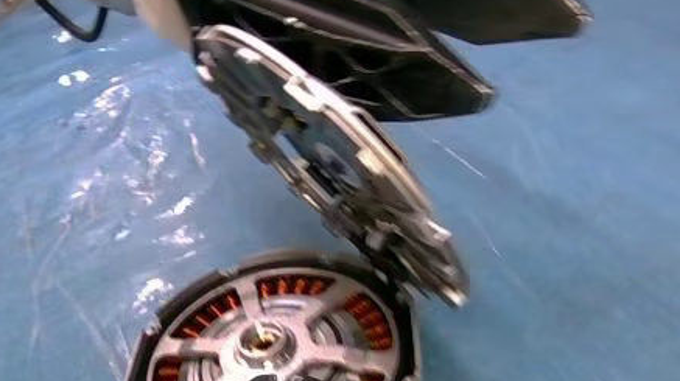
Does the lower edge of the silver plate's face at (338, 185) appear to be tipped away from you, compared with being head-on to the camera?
yes
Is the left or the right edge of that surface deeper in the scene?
the left edge
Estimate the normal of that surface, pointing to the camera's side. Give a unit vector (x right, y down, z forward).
(-0.66, 0.71, -0.25)
